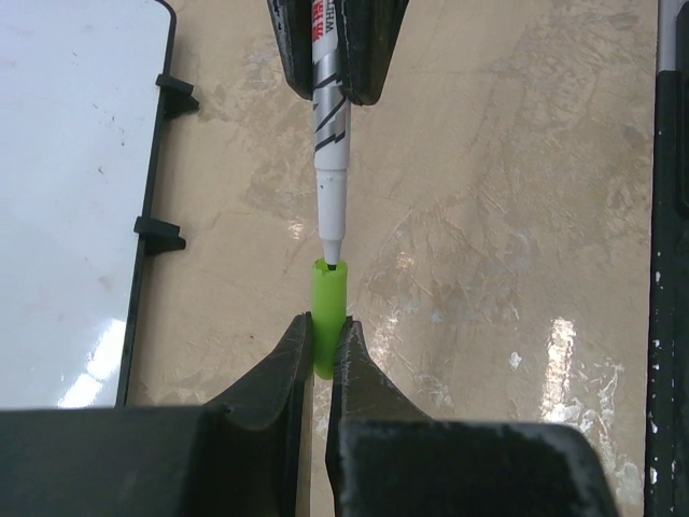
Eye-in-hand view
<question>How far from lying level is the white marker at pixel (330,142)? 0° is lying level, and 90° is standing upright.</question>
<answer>53°.</answer>
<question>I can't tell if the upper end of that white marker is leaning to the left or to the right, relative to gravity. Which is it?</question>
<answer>Right.</answer>
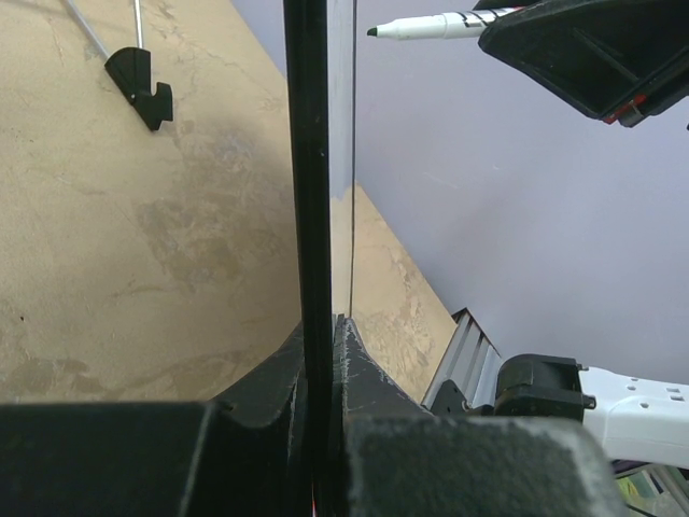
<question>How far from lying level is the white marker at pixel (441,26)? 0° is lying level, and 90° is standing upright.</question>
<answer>43°.</answer>
